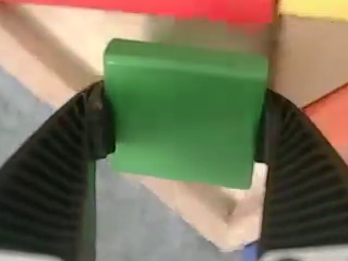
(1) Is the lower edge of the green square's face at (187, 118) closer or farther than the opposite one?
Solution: farther
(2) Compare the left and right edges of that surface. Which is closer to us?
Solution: right
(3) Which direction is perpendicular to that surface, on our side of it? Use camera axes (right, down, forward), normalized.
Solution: [-0.16, 0.63, -0.76]
